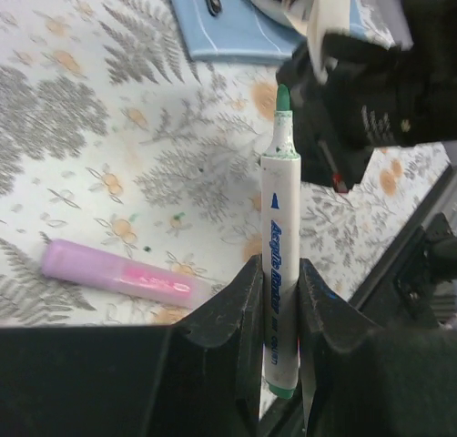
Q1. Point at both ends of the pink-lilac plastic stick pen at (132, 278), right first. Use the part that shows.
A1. (209, 297) and (43, 256)

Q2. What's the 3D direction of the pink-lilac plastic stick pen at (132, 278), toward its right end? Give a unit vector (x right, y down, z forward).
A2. x=0.81, y=0.34, z=0.47

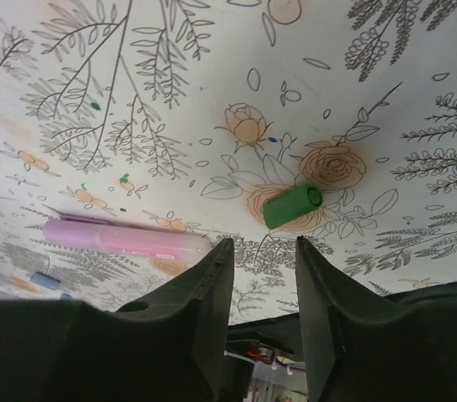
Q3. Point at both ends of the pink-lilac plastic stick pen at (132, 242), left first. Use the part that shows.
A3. (42, 230) and (210, 252)

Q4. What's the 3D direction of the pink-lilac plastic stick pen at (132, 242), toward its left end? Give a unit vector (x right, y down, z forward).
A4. x=-0.96, y=-0.10, z=0.25

